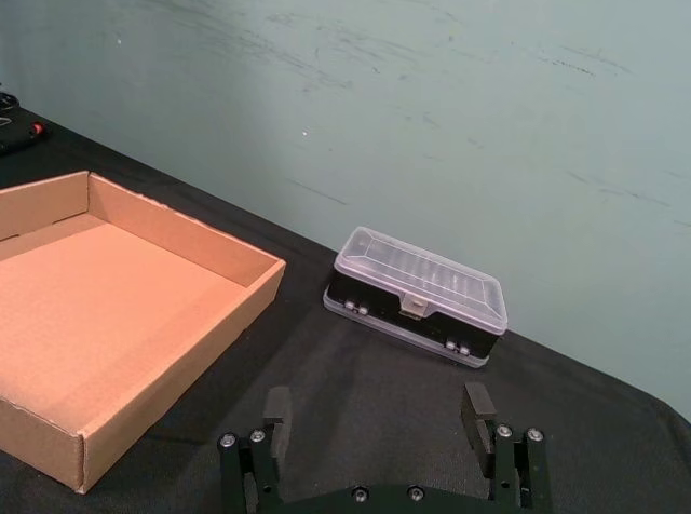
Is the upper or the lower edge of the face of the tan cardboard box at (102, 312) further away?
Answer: The upper edge
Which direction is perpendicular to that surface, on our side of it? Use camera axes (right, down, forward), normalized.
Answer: (0.31, -0.84, -0.45)
